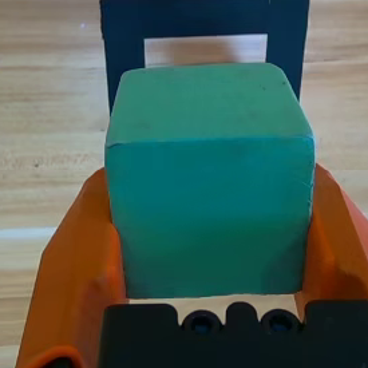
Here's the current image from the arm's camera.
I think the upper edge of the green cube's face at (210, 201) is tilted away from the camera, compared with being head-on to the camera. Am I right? No
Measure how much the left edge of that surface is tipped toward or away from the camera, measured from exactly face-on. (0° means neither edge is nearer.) 4 deg toward
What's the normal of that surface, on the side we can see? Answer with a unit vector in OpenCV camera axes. (0.02, 0.49, -0.87)
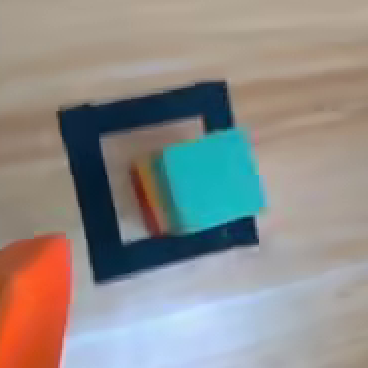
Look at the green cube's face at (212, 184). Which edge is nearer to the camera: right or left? Left
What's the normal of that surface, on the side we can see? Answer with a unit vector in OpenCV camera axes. (0.25, -0.01, -0.97)
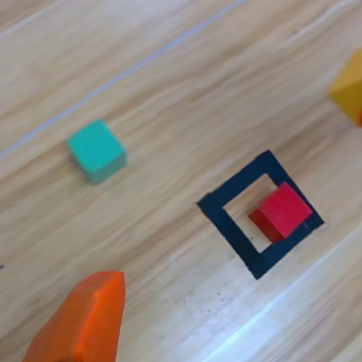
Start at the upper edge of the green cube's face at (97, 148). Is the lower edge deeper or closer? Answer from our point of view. Closer
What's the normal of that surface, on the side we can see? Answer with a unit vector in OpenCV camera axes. (0.07, -0.28, -0.96)
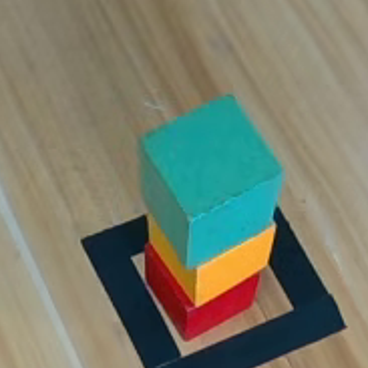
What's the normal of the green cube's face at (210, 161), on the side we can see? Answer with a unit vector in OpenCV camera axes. (0.01, -0.52, -0.86)
